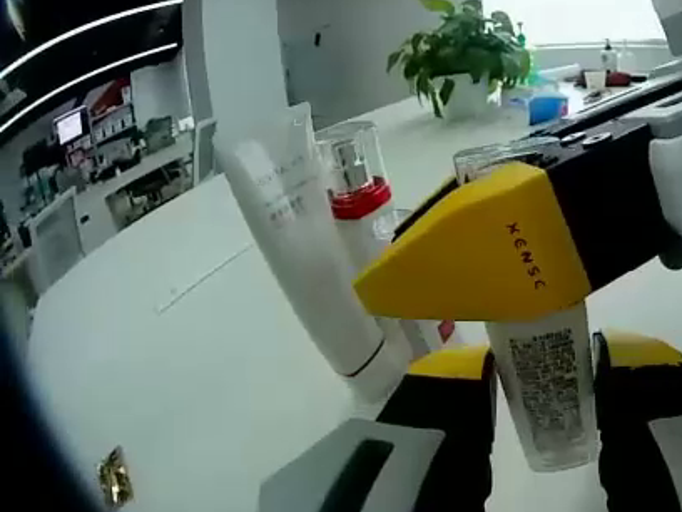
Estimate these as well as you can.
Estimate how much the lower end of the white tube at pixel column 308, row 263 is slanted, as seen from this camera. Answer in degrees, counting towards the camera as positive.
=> -29
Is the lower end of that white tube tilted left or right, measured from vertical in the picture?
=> right
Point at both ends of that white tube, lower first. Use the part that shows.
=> column 383, row 395 and column 259, row 117
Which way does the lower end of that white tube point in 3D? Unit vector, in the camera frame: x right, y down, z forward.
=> (0.34, 0.84, 0.42)
